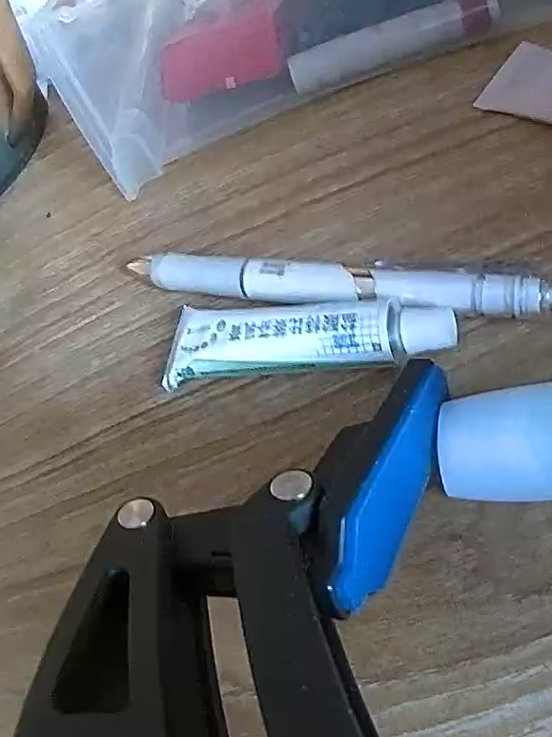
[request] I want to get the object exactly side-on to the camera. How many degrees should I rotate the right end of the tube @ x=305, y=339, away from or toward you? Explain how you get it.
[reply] Ends: right x=456, y=324; left x=157, y=348
Axis, left to right (right, down, forward): x=0.86, y=-0.07, z=-0.50
Result: turn it away from me by 29°
